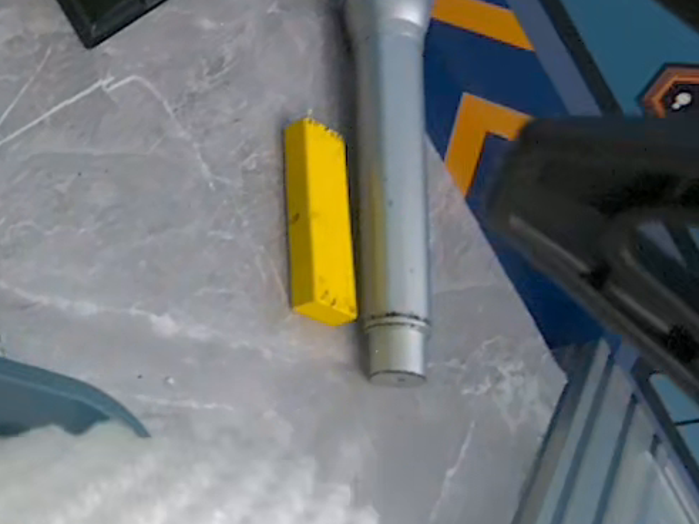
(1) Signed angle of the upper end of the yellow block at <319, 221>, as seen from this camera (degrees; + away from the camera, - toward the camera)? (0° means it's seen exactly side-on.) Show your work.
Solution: Ends: upper <311, 118>; lower <327, 325>
Axis, lower to upper (right, down, forward): x=-0.07, y=-0.93, z=0.35
Result: 23
